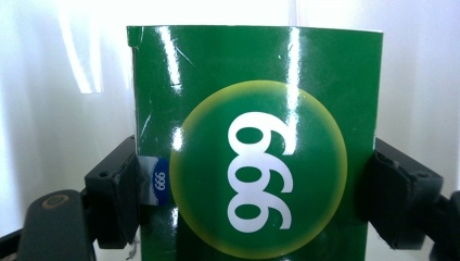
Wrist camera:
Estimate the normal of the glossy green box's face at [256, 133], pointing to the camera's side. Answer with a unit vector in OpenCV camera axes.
x=0.04, y=0.13, z=-0.99
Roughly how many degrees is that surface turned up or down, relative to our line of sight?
down by 8 degrees
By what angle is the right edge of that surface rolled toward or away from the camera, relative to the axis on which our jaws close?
away by 2 degrees
